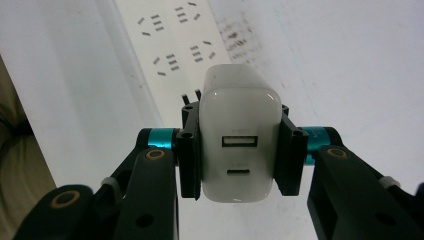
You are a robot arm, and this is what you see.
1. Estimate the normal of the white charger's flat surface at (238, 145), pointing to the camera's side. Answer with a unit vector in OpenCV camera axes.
x=0.02, y=0.33, z=-0.94
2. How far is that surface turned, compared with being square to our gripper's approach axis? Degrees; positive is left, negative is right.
-1
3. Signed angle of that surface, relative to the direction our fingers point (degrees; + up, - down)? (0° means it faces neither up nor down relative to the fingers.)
-1
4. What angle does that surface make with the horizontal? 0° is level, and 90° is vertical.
20°
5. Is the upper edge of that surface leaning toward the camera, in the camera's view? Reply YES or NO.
YES
